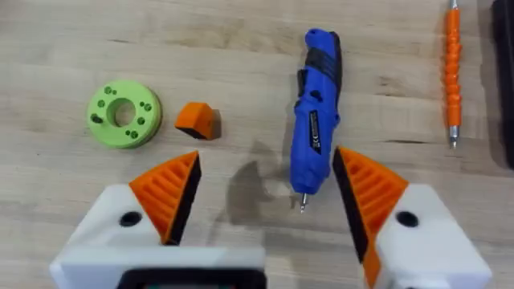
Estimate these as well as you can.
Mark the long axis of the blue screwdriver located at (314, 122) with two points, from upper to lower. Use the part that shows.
(326, 28) and (303, 212)
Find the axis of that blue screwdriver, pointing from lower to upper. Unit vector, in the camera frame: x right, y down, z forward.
[0.16, -0.97, 0.17]
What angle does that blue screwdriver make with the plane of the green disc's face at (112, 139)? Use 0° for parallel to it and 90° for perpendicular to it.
3°
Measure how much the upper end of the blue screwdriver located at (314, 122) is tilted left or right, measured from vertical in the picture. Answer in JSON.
{"direction": "right", "degrees": 7}
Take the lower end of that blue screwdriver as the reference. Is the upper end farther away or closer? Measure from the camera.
farther away
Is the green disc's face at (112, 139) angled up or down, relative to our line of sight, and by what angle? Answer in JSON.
{"direction": "up", "degrees": 10}
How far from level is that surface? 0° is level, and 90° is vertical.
0°
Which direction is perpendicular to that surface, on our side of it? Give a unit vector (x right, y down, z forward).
[-0.04, -0.13, -0.99]
